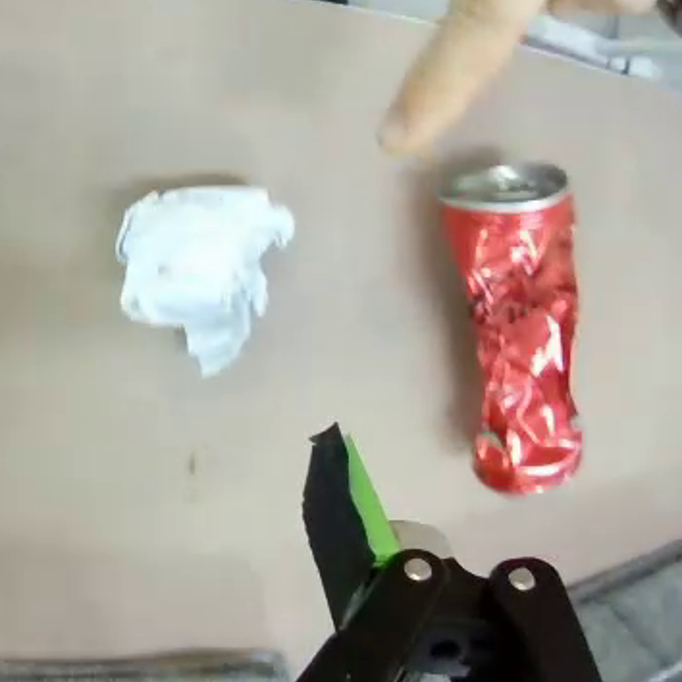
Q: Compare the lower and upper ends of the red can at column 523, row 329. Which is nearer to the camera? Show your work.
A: Ends: upper column 505, row 164; lower column 525, row 494
Axis, lower to upper (right, down, forward): [-0.17, -0.87, -0.45]
Result: The upper end.
